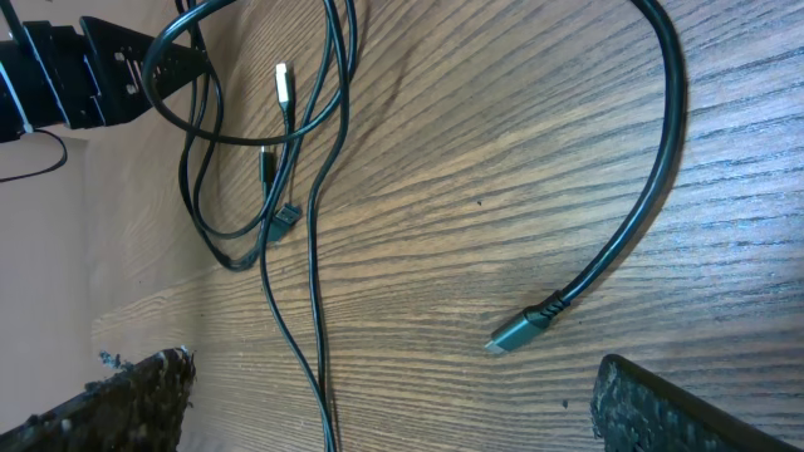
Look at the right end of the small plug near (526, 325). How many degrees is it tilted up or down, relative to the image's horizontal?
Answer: 36° up
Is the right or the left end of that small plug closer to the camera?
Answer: the right end
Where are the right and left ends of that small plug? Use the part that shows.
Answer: (565, 298) and (489, 352)
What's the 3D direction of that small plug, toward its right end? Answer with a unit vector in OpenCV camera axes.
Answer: x=0.55, y=-0.64, z=-0.53
